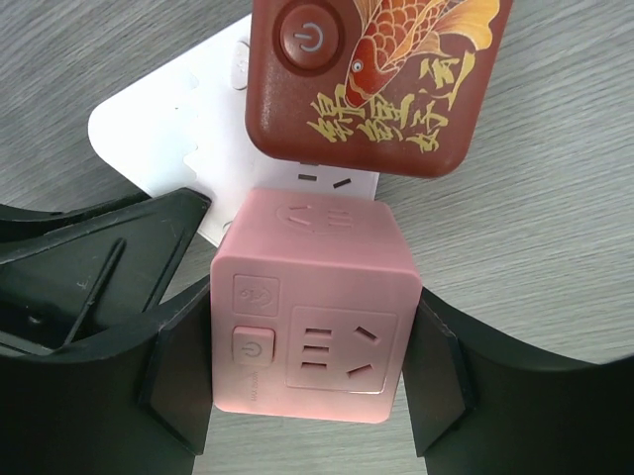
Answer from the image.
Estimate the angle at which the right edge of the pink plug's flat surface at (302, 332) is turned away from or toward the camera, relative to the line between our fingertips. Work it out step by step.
Normal (right, down, forward): (0.01, 0.33, -0.94)
Line between the fingertips: (1.00, 0.01, 0.00)
Result: away by 1 deg

